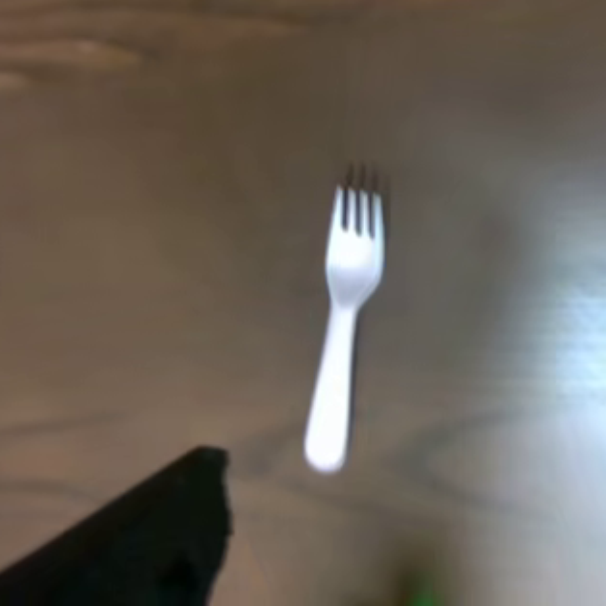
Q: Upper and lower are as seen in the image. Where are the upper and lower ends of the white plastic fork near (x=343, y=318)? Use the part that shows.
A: (x=367, y=172) and (x=318, y=471)
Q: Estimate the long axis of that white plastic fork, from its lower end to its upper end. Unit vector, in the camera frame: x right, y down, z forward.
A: (0.10, -0.85, -0.51)
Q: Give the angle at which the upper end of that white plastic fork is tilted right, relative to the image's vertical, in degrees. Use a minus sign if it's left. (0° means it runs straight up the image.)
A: 9
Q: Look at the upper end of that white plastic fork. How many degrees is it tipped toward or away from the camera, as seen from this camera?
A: Toward the camera by 34°
